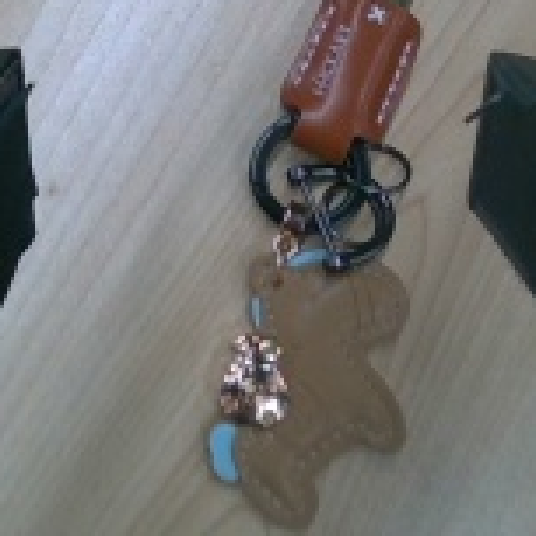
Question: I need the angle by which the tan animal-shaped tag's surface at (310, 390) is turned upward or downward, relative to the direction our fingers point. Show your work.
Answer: Normal (right, down, forward): x=0.12, y=-0.04, z=-0.99
Fingers: x=-0.07, y=-0.48, z=0.87
Result: Up by 31 degrees.

